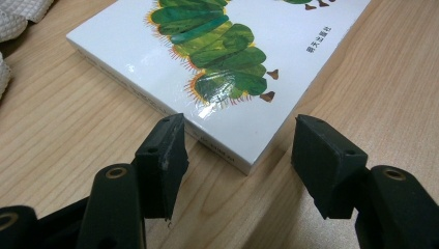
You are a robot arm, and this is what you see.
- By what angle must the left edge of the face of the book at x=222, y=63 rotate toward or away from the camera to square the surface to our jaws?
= 0 deg
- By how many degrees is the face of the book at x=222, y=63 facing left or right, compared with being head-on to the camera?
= right by 1 deg
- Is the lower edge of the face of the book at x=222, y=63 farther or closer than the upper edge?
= closer
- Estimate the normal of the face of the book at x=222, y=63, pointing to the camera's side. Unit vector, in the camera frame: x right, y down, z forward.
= [0.01, -0.46, -0.89]
